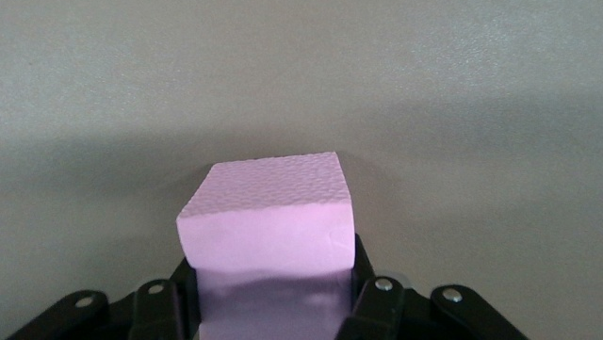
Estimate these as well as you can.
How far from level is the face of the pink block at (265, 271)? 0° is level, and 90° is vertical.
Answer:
6 deg.
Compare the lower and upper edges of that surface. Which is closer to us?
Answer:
Upper.
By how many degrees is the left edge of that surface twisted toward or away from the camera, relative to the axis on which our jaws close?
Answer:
1 deg away.
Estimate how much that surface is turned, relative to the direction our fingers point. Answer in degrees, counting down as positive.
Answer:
1
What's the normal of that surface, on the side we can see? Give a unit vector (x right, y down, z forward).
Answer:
(-0.02, 0.28, -0.96)
